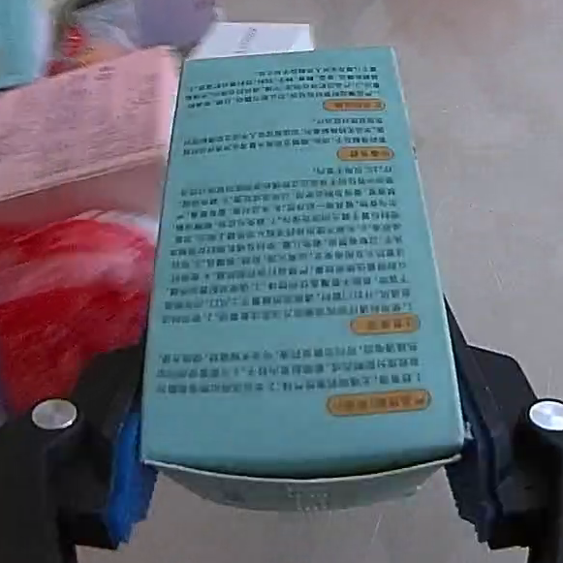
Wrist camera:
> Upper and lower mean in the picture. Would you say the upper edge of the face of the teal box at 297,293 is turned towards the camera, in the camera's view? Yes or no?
no
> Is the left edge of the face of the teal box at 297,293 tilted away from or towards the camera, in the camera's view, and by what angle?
4° away
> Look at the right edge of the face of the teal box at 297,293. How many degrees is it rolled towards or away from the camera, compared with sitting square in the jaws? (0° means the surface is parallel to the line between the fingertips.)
4° towards
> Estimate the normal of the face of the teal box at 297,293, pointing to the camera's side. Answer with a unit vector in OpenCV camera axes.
(-0.09, -0.45, -0.89)
